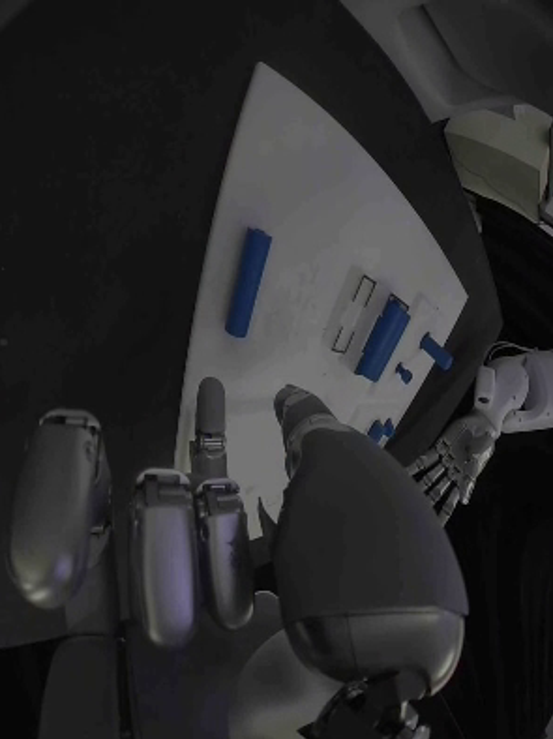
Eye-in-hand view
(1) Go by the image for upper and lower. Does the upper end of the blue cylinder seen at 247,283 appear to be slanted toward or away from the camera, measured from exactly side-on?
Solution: toward the camera
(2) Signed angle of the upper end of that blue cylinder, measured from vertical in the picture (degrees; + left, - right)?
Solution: -14
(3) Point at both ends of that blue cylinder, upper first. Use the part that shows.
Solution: 261,230 and 235,336
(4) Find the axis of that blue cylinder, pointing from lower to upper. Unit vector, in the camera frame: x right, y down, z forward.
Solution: (0.34, -0.86, -0.38)
